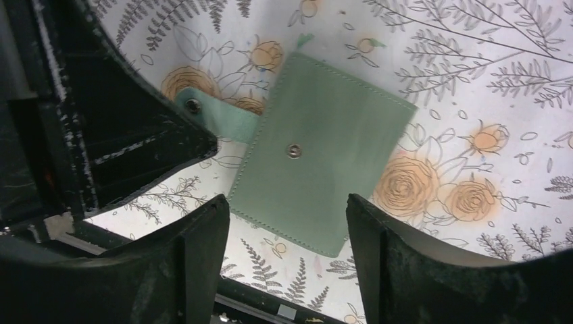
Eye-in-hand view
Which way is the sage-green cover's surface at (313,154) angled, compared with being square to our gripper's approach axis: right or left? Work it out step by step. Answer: Normal (right, down, forward): [-0.13, 0.18, -0.97]
Fingers: [0.01, -0.76, 0.65]
Result: Left.
